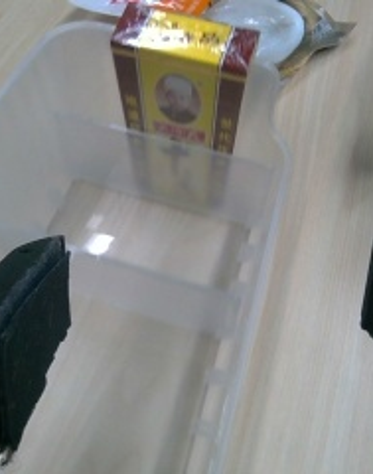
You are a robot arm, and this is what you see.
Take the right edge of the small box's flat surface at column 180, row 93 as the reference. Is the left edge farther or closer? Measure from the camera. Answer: Farther
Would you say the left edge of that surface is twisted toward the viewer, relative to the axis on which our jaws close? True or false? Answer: False
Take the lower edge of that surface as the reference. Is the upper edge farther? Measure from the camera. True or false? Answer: False
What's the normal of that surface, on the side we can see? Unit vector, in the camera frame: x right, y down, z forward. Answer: (-0.30, 0.86, -0.40)
